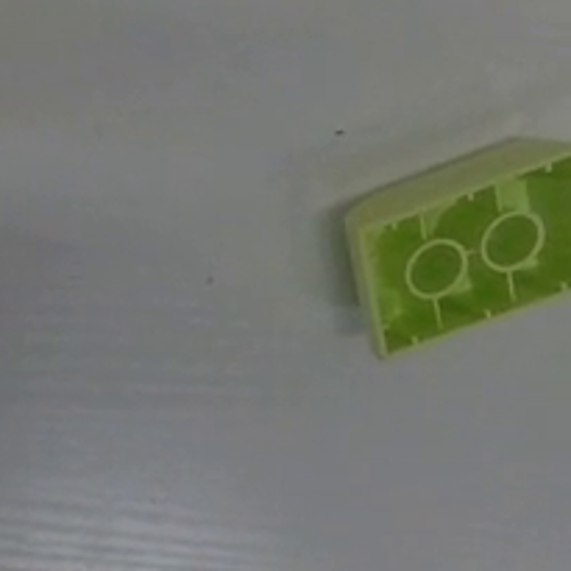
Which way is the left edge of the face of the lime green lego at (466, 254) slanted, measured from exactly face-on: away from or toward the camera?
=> toward the camera
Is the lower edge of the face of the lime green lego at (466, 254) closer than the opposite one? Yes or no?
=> no
